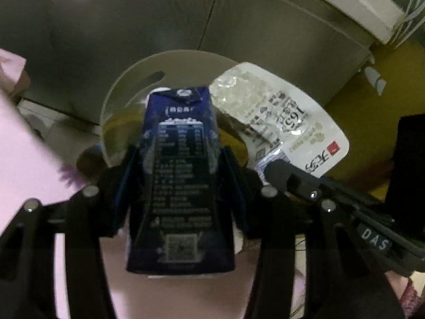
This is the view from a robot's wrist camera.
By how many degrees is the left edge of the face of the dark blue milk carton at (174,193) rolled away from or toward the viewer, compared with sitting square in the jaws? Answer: 3 degrees away
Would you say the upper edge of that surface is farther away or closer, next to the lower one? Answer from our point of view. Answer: farther away
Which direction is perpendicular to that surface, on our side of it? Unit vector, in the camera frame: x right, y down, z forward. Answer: x=0.09, y=-0.49, z=-0.87
